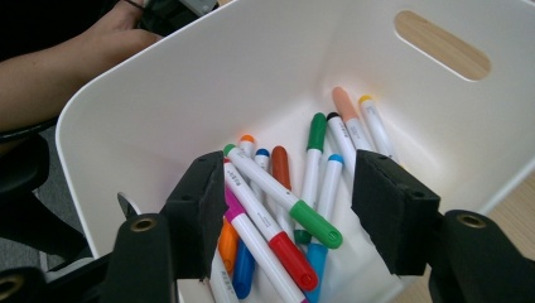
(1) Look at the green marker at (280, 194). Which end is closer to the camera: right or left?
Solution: right
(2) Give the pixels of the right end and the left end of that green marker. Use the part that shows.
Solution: (340, 245) and (225, 147)
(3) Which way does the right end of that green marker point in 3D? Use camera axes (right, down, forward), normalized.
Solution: x=0.72, y=0.57, z=-0.39
